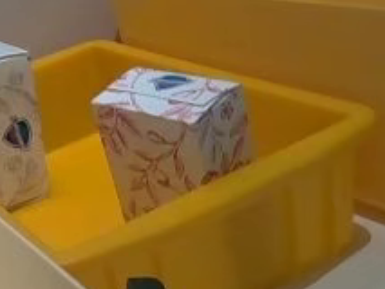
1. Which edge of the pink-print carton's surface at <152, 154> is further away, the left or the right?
the left edge
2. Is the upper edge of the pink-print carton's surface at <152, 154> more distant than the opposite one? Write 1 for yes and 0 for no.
0
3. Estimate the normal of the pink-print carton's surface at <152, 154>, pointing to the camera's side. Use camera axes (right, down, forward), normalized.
[-0.57, 0.49, -0.66]
